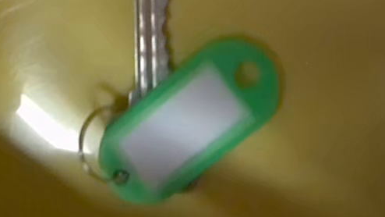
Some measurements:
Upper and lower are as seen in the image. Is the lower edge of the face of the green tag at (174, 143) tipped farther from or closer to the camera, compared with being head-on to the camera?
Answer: Farther
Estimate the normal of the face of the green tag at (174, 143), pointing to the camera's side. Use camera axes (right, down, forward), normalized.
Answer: (-0.06, 0.35, -0.94)
